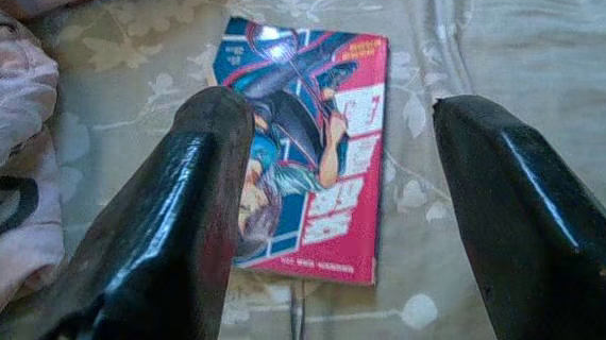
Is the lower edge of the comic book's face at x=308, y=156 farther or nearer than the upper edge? nearer
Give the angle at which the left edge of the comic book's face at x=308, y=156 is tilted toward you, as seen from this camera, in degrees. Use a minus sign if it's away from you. -2
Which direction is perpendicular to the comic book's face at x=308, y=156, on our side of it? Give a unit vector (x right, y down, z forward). [-0.04, -0.38, -0.93]
